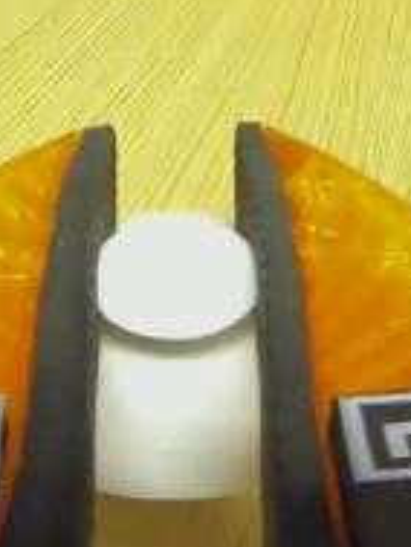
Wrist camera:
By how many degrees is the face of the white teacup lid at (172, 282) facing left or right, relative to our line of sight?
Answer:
Left by 1°.
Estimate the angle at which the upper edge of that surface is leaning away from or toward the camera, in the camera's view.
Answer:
Away by 41°.
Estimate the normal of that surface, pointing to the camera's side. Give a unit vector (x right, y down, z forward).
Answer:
(0.00, -0.66, -0.75)
